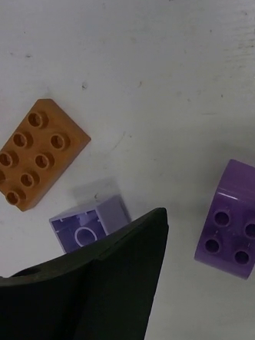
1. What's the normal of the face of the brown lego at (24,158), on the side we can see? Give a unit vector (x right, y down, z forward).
[-0.48, 0.25, -0.84]
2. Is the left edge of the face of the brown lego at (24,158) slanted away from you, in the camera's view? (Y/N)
Y
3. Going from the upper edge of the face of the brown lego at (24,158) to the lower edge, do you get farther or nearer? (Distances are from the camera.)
farther
